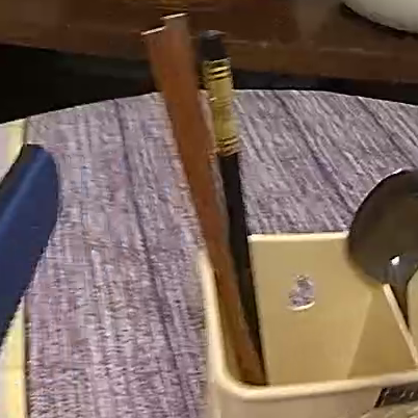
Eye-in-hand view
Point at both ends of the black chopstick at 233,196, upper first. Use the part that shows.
211,30 and 257,360
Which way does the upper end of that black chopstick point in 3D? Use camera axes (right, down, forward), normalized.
[-0.13, -0.91, -0.38]
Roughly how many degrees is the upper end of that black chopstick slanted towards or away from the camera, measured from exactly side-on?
23° towards
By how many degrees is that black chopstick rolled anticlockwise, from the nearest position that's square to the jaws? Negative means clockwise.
7
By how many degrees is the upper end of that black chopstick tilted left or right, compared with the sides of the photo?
8° left
